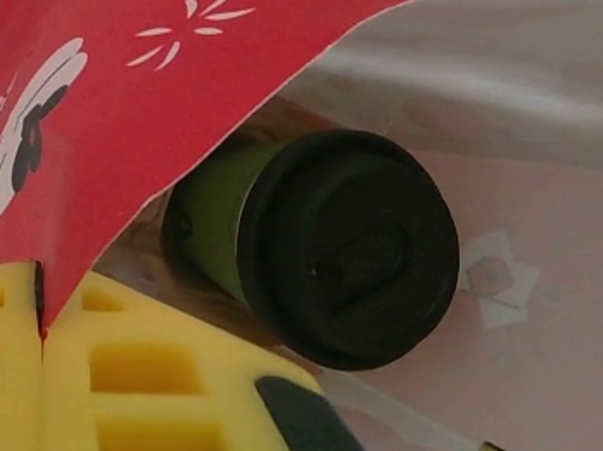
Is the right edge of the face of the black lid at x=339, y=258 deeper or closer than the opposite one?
Deeper
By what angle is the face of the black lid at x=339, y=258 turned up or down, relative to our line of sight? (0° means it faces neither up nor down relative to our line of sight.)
13° down
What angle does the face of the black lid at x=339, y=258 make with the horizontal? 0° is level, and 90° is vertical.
8°
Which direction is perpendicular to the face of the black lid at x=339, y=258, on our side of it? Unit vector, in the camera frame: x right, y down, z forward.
(0.47, 0.16, -0.87)
